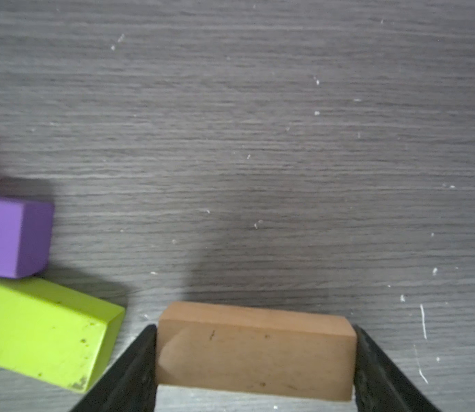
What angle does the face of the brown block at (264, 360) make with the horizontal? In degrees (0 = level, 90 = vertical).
2 degrees.
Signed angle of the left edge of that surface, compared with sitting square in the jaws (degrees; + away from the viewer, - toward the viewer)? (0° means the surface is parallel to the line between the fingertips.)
0
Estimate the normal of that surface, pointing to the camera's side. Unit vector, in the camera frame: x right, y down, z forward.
(-0.11, 0.00, -0.99)
